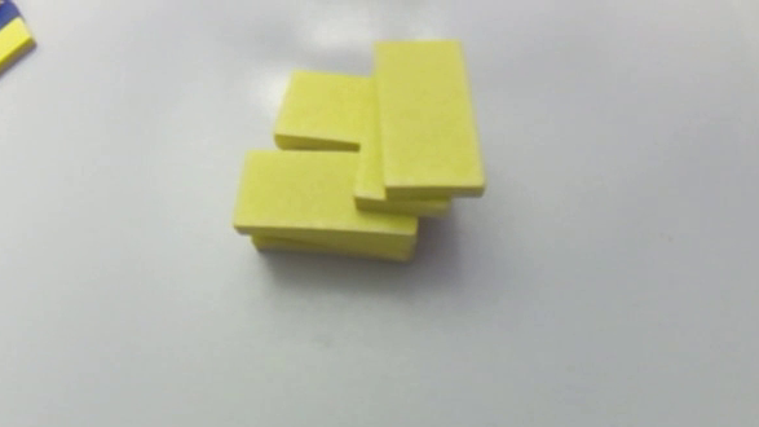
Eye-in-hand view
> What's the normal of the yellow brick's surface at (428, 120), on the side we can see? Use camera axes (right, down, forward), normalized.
x=-0.08, y=-0.43, z=-0.90
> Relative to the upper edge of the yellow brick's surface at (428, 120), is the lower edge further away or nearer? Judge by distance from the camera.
nearer
